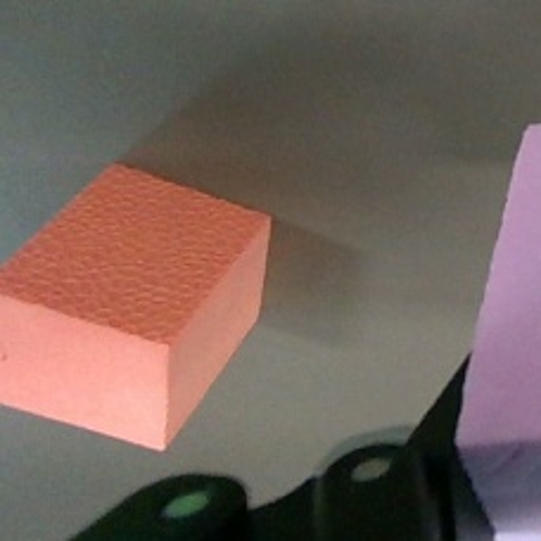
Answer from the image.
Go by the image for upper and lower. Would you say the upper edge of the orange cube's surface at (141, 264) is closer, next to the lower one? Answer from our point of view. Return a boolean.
False

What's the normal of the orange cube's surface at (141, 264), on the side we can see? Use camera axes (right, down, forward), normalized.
x=-0.07, y=-0.54, z=-0.84

